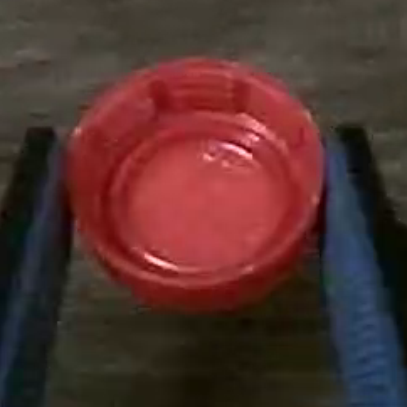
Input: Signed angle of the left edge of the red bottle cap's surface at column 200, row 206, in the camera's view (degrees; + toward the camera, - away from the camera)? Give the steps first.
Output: Normal (right, down, forward): (-0.08, -0.32, -0.94)
Result: -5
